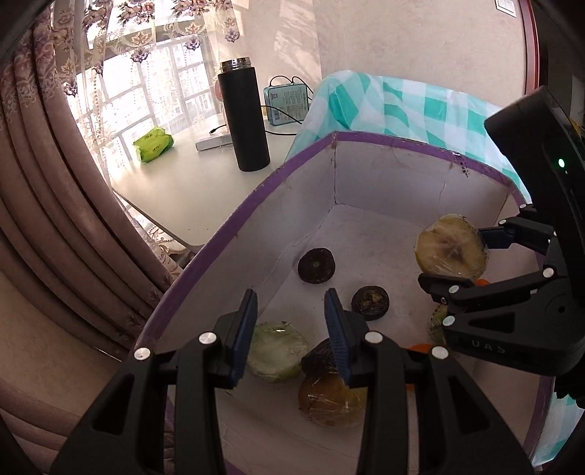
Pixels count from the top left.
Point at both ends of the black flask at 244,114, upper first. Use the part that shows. 233,59 and 256,170
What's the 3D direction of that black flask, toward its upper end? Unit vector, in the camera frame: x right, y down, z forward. (-0.11, -0.71, -0.70)
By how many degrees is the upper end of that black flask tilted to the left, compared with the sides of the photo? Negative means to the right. 12
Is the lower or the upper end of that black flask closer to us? Upper
